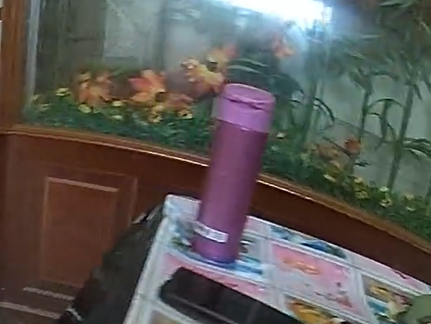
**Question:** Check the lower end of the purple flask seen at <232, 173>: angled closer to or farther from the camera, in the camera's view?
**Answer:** Farther.

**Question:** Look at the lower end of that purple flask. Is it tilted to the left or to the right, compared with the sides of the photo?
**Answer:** Left.

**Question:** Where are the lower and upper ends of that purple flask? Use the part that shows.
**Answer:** <210, 259> and <251, 86>

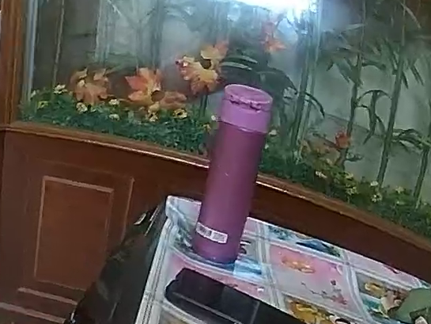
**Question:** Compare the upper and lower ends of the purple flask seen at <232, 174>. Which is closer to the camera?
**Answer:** Upper.

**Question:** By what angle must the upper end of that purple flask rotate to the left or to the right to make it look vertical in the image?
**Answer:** Turn it 12° left.

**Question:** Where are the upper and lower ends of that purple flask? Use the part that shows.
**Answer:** <249, 86> and <211, 261>

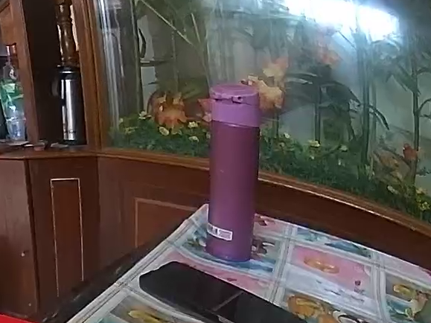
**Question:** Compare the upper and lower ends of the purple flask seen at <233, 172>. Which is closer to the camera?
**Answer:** Upper.

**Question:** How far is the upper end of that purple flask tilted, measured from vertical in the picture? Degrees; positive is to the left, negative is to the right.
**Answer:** -2

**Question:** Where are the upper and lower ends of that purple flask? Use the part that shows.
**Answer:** <232, 83> and <227, 262>

